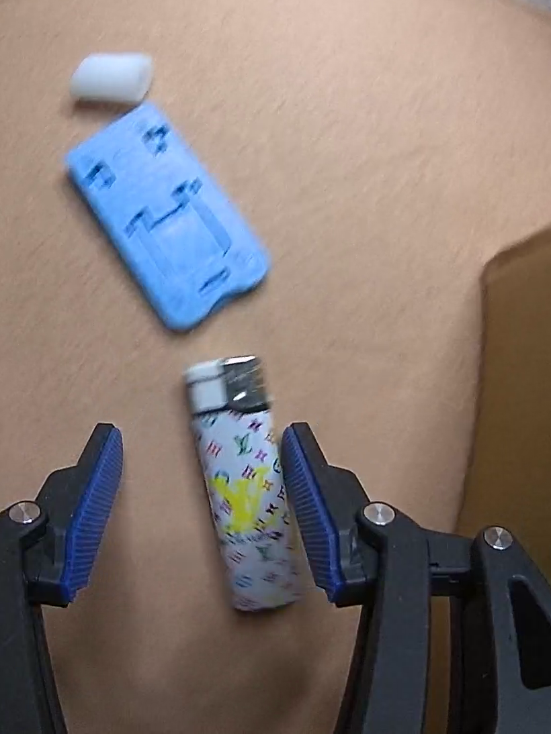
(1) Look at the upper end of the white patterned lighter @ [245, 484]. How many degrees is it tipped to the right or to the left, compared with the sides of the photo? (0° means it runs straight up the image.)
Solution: 11 deg left
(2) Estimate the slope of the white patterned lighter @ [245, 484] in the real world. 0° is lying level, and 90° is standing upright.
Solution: 1 deg
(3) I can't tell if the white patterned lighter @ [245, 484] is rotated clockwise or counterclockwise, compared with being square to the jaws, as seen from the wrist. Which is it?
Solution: CCW
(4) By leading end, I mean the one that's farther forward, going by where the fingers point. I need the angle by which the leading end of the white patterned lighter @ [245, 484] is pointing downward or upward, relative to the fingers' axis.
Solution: 69 deg up
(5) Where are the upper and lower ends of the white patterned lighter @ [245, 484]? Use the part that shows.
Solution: [221, 359] and [268, 608]
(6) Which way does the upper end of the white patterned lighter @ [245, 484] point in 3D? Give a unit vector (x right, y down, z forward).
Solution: [-0.20, -0.98, -0.02]
